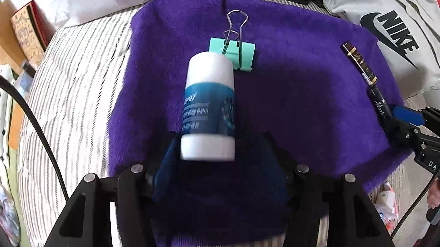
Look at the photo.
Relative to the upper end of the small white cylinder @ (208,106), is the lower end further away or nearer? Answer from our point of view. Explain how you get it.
Ends: lower (206,160); upper (211,52)
Axis, upper to lower (right, down, forward): (-0.02, 0.97, -0.24)
Result: nearer
